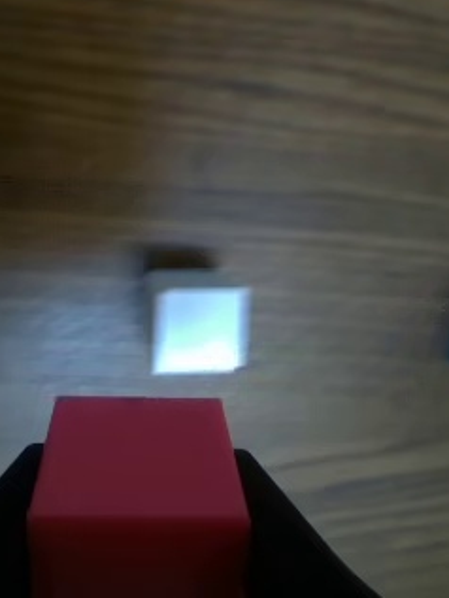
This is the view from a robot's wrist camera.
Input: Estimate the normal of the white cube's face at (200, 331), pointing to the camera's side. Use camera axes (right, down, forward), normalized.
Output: x=0.27, y=0.25, z=-0.93
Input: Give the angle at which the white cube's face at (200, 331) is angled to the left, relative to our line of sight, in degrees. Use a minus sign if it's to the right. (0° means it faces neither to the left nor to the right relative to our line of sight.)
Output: -14
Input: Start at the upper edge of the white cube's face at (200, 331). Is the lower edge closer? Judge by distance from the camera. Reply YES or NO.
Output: NO
